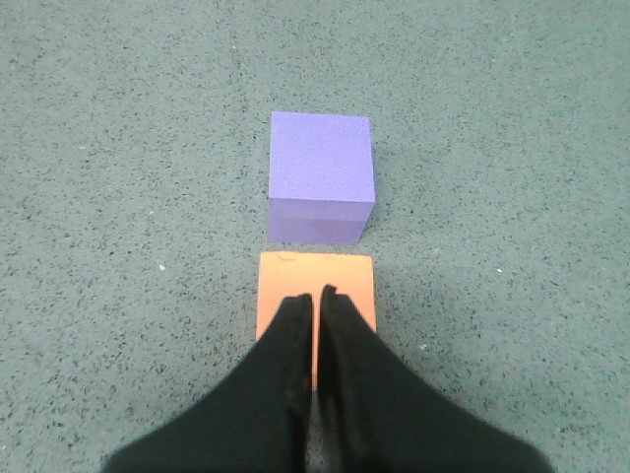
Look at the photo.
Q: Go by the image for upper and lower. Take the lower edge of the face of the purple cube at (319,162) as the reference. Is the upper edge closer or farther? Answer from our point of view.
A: Farther
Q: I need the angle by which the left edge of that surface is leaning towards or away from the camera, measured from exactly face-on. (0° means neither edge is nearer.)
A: 6° towards
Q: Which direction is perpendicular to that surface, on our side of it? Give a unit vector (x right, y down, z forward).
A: (0.08, -0.42, -0.90)
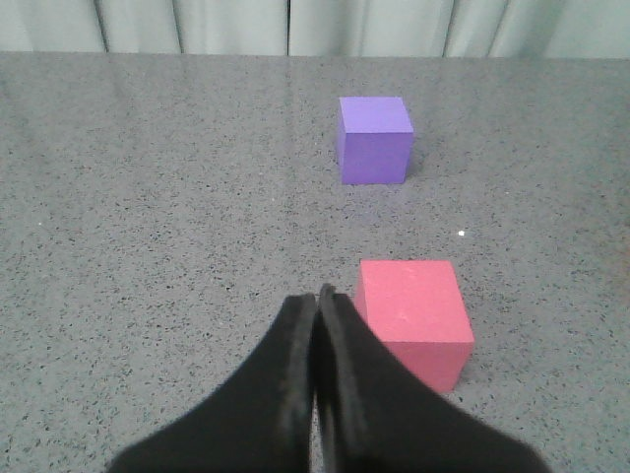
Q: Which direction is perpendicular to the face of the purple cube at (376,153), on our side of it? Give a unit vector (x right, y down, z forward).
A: (0.03, 0.73, -0.69)
